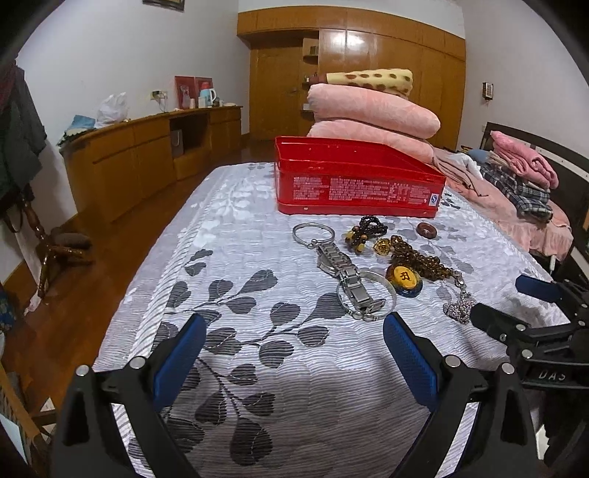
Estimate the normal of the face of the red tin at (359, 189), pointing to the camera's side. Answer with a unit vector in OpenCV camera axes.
(0.10, 0.54, -0.84)

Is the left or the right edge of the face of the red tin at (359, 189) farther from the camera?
The right edge.

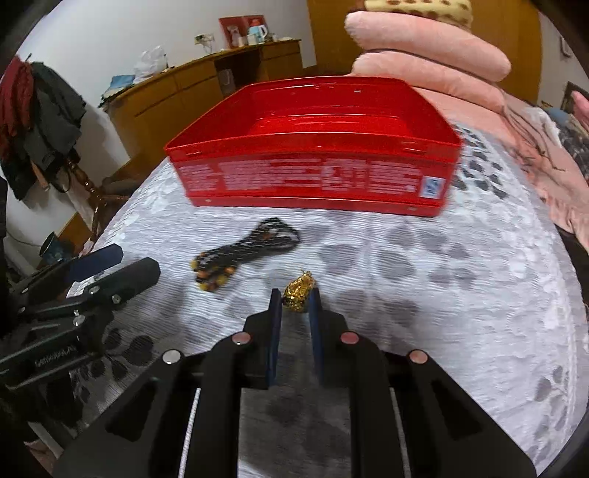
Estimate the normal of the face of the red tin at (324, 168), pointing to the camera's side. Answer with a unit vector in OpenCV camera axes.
(-0.20, 0.76, -0.62)

